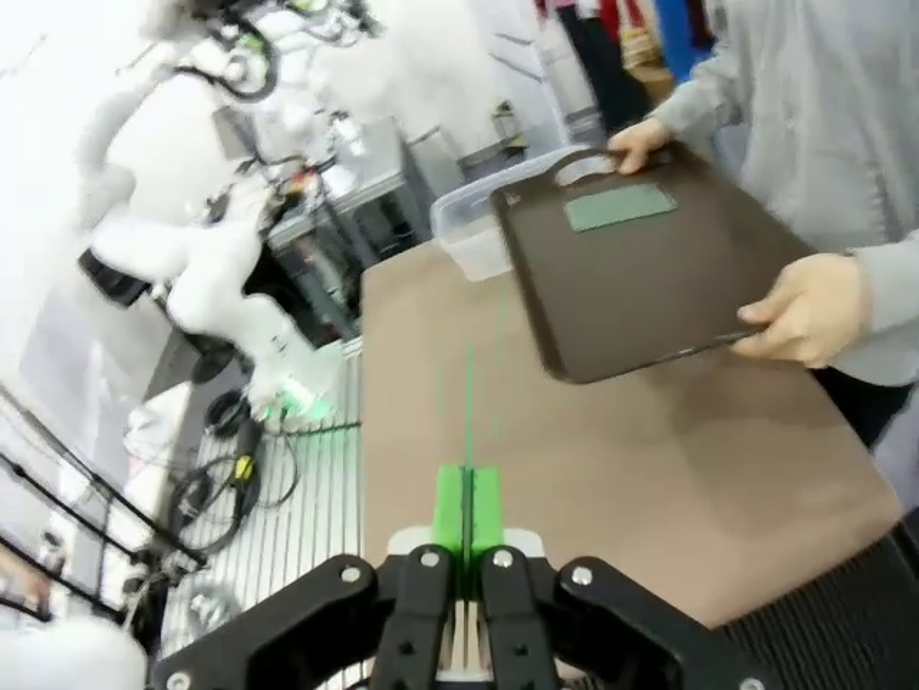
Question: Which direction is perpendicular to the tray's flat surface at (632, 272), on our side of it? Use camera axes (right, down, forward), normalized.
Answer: (-0.29, -0.69, -0.66)

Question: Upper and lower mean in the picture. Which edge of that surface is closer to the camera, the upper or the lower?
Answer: lower

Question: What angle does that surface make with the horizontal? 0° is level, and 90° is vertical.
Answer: 5°

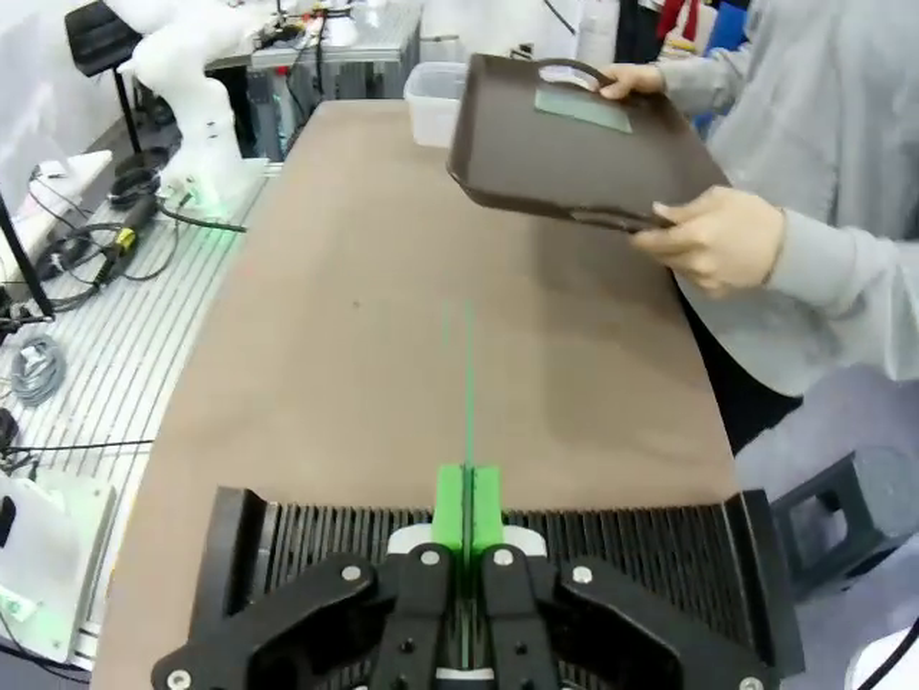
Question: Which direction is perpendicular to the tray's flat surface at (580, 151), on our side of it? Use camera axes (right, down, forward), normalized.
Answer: (0.15, -0.61, -0.78)

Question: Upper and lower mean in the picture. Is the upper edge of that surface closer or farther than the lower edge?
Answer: farther

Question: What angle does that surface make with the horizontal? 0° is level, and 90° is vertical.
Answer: 7°

